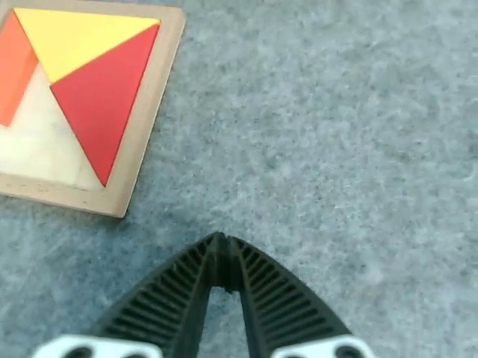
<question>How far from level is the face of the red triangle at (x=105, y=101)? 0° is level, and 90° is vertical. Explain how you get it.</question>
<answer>Normal (right, down, forward): [-0.12, -0.31, -0.94]
Up: [-0.14, -0.31, -0.94]
Result: 1°</answer>
